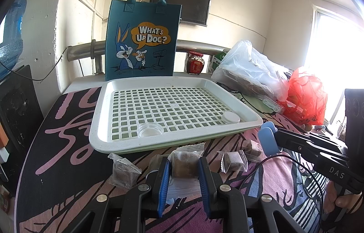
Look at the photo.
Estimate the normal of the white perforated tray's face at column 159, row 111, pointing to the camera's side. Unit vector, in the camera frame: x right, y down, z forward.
[0.14, -0.84, -0.53]
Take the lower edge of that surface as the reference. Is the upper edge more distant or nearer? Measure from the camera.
More distant
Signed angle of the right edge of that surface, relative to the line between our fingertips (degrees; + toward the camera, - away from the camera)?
-8
